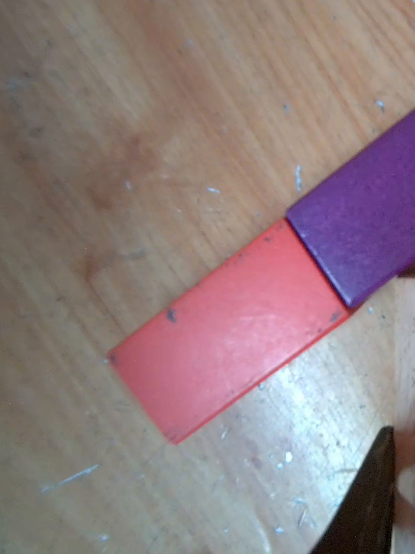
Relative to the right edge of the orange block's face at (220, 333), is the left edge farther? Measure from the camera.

Yes

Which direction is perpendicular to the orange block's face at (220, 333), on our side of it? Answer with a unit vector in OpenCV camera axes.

[-0.61, 0.13, -0.78]

